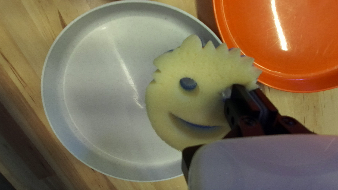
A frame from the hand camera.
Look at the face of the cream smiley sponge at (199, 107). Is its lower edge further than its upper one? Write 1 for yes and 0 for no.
1
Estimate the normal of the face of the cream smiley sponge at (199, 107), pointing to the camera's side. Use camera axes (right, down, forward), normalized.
(-0.08, 0.37, -0.93)
